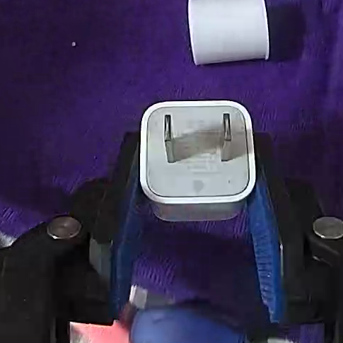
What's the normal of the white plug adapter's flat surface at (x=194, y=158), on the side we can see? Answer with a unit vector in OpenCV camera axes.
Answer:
[-0.11, -0.28, -0.95]
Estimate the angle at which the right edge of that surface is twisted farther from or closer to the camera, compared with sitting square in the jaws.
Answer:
3° closer
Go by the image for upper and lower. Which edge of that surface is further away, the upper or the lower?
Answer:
upper
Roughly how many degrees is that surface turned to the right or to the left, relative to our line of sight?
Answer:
3° left
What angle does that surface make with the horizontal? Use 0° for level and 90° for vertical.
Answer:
3°
